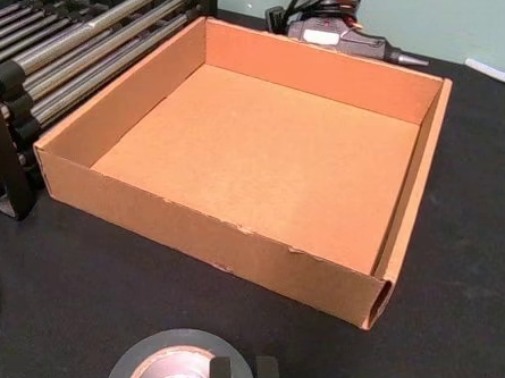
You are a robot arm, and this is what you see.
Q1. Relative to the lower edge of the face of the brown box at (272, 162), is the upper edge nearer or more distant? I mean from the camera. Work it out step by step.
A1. Normal (right, down, forward): (0.08, -0.74, -0.67)
Result: more distant

